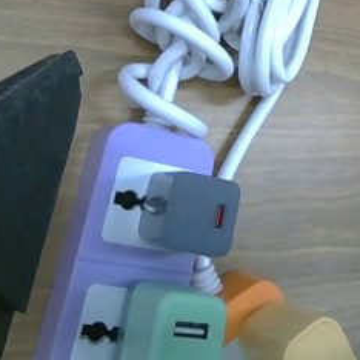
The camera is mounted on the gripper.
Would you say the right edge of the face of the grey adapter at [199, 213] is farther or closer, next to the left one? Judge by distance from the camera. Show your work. Normal (right, down, forward): [0.24, 0.05, -0.97]
Result: farther
